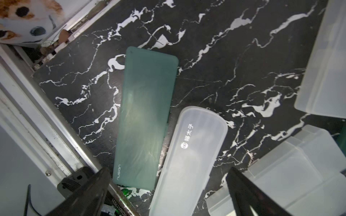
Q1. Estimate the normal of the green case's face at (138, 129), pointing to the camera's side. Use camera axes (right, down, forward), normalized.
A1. (0.07, 0.23, -0.97)

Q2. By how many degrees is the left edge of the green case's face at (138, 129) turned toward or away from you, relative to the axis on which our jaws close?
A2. 2 deg toward

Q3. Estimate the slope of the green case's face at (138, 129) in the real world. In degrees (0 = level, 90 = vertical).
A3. 4 deg

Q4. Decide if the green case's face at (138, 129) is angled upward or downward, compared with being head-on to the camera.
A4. down

